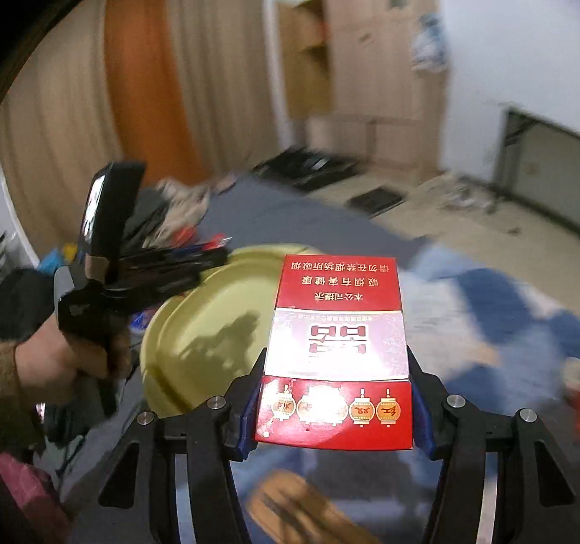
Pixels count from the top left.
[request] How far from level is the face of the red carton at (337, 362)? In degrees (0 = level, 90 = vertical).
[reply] 11°.
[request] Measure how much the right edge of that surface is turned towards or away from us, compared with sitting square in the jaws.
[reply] 0°.
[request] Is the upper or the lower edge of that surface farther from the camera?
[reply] The upper edge.
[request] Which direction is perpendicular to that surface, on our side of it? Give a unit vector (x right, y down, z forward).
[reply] [-0.13, -0.65, -0.75]
